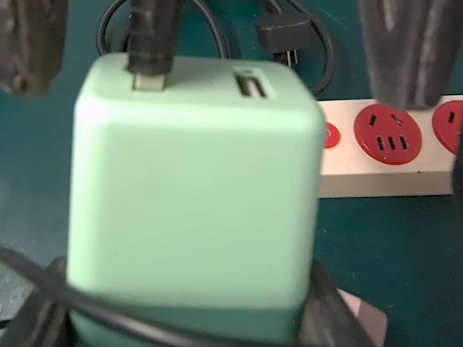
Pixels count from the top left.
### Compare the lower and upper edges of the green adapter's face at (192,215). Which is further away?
lower

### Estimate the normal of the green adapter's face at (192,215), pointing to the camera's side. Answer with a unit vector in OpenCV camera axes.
x=0.16, y=0.42, z=-0.89

